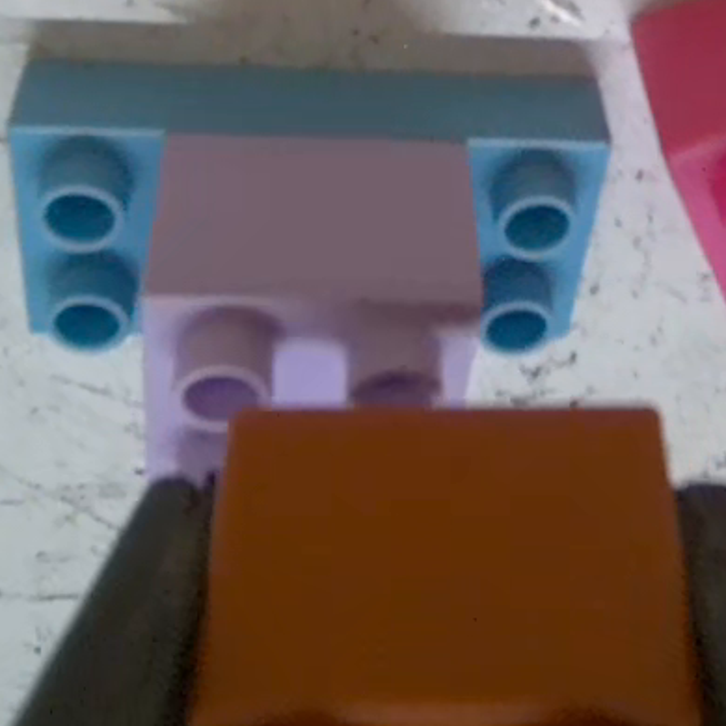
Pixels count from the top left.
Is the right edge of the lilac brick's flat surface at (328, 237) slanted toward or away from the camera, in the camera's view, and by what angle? away by 2°
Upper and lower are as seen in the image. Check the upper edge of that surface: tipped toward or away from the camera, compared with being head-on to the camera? away
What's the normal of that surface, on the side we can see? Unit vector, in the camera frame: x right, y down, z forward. [0.05, -0.52, -0.85]
